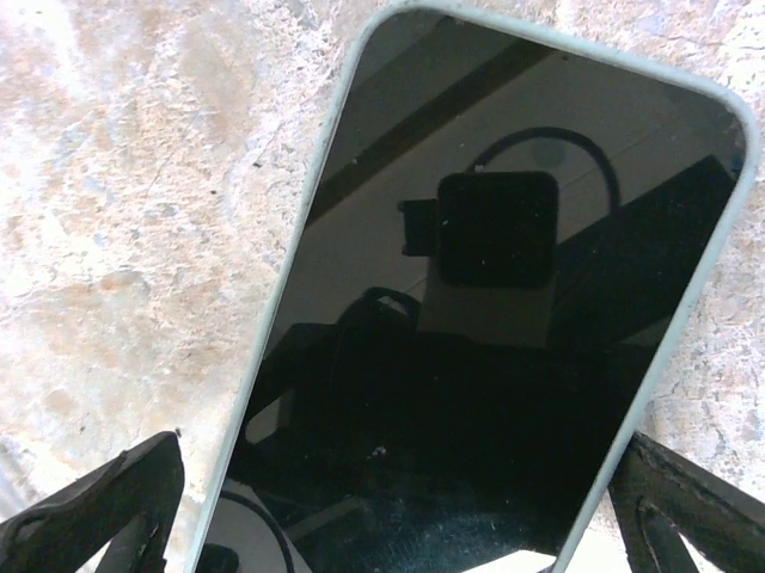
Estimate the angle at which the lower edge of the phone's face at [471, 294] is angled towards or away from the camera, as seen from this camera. away from the camera by 6°
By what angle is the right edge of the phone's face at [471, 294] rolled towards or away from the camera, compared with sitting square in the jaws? towards the camera by 11°
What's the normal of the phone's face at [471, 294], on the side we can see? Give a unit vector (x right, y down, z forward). x=-0.22, y=0.10, z=-0.97
